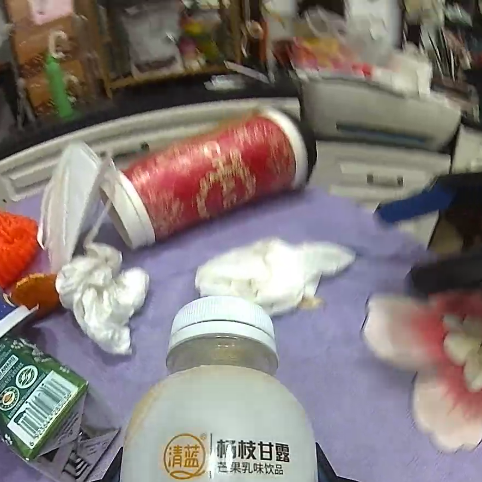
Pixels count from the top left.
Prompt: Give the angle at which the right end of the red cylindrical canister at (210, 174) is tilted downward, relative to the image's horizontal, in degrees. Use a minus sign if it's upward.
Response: -23

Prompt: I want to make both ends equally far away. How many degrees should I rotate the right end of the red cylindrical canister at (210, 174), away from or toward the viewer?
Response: turn it 23 deg toward the viewer

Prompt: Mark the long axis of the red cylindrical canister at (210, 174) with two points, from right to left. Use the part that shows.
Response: (312, 137) and (114, 222)

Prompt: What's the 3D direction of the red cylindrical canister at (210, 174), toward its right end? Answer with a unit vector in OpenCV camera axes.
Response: [0.83, -0.44, 0.34]

